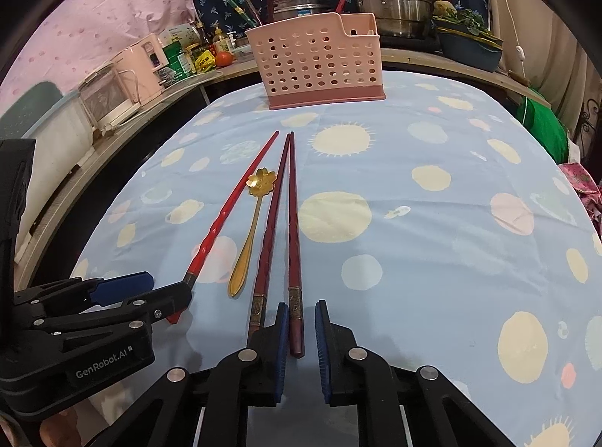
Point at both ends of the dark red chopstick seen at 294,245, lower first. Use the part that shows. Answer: 297,358 and 292,132
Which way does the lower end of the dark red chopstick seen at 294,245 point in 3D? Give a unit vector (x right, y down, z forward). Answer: x=0.04, y=0.73, z=-0.68
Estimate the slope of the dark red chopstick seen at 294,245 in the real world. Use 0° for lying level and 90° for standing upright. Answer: 1 degree.
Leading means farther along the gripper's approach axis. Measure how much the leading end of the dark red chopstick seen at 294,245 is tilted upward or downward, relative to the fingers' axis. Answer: 39 degrees upward.
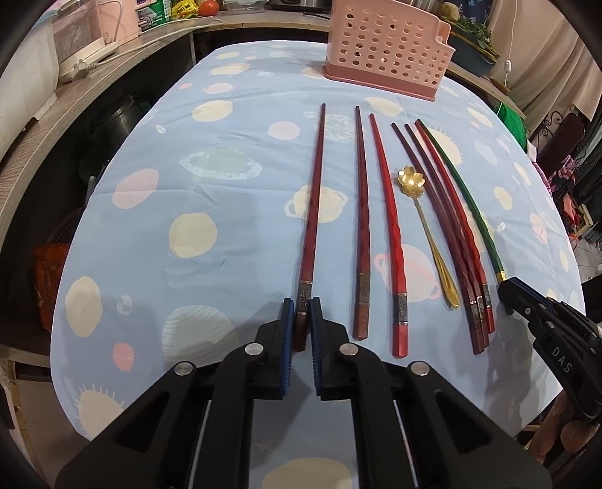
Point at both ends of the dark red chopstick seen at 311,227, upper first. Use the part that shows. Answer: 324,103 and 297,351
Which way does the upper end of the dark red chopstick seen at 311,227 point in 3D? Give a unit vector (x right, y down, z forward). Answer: x=0.11, y=-0.89, z=0.45
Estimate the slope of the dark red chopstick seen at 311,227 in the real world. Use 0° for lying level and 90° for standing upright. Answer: 0 degrees.
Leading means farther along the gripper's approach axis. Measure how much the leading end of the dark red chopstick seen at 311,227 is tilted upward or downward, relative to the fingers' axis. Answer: 48 degrees upward.
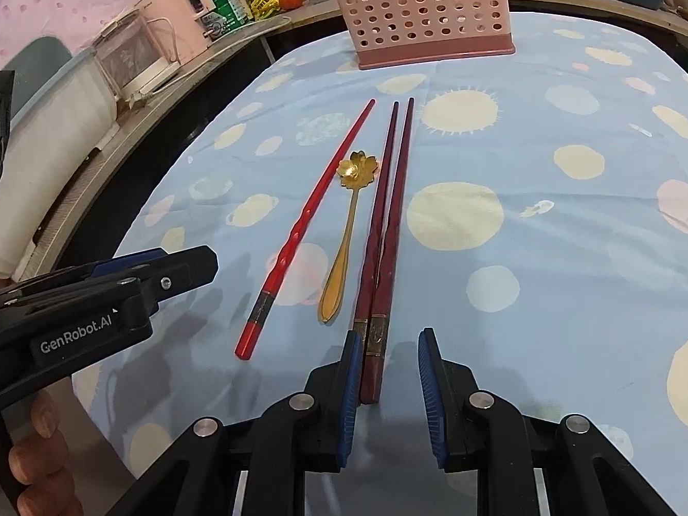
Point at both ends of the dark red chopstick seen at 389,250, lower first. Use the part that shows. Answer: 367,404 and 411,97
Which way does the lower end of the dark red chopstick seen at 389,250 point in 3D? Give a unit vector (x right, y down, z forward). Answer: x=-0.19, y=0.82, z=-0.54
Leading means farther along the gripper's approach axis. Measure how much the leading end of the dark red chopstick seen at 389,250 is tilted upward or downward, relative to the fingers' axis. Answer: 41 degrees upward.
